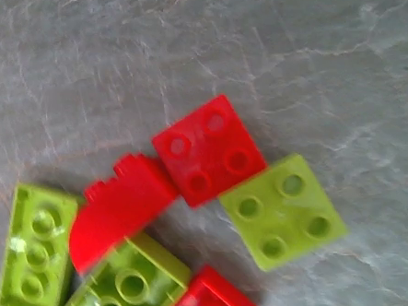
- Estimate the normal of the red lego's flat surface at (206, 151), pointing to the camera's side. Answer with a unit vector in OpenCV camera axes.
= [-0.02, 0.03, -1.00]
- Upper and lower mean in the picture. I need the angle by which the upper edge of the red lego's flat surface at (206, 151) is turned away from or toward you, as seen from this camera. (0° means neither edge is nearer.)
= toward me by 1°
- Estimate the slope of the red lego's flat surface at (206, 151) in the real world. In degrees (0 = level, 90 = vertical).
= 4°
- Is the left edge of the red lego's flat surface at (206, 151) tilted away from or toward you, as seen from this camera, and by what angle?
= away from me by 1°
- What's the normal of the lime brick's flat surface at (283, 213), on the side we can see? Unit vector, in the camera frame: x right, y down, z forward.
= [-0.11, 0.03, -0.99]
